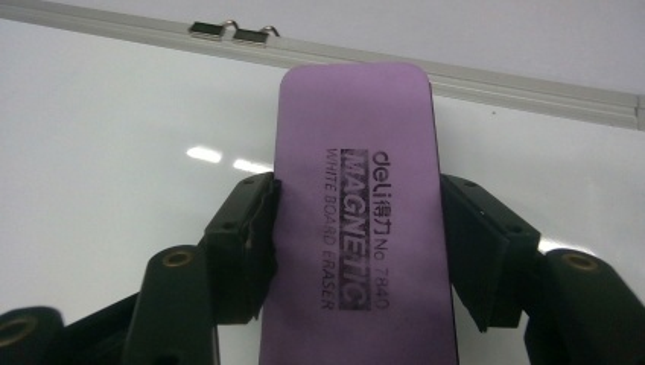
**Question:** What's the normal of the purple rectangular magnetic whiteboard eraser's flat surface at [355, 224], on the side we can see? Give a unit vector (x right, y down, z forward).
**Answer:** (-0.07, -0.31, -0.95)

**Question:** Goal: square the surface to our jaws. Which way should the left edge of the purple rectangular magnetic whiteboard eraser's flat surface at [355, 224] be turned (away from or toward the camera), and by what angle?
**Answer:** Turn it 4° toward the camera.

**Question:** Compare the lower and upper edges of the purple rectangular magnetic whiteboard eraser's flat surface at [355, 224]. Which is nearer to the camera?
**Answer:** Lower.

